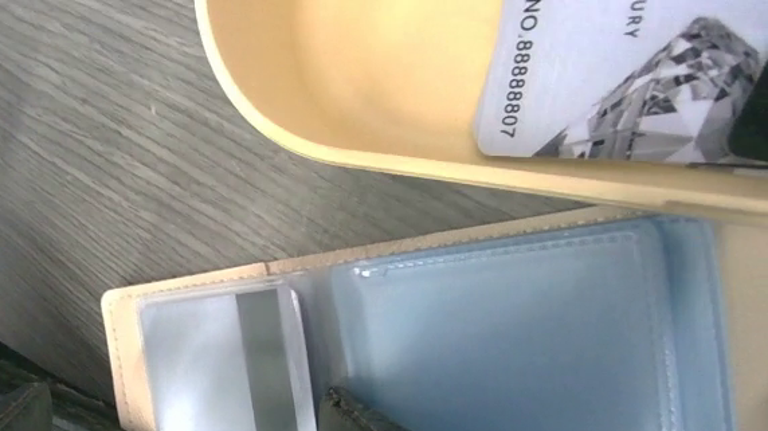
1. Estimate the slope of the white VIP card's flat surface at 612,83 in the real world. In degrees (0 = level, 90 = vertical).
2 degrees.
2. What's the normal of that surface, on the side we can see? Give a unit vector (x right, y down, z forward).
(-0.32, 0.02, -0.95)
